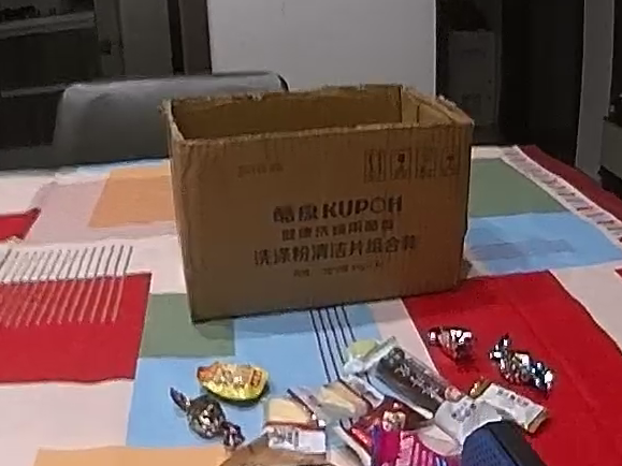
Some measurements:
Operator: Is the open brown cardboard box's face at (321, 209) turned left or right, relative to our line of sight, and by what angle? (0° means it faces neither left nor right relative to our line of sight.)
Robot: right by 16°
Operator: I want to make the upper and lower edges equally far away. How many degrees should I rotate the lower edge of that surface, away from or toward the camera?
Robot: turn it toward the camera by 24°
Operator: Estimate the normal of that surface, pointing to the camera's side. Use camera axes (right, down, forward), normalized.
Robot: [0.24, 0.42, -0.88]
